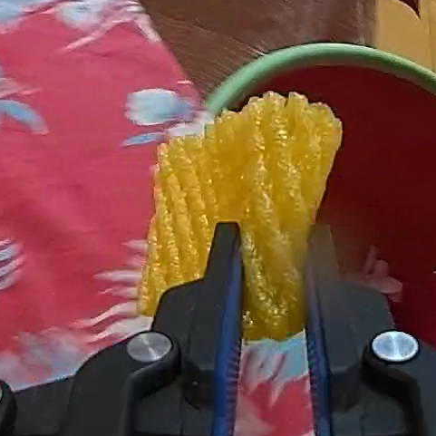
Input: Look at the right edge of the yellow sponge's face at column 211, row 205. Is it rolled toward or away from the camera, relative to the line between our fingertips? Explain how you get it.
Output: Normal (right, down, forward): [-0.65, -0.21, -0.73]
Line between the fingertips: [1.00, 0.02, -0.10]
Result: toward the camera
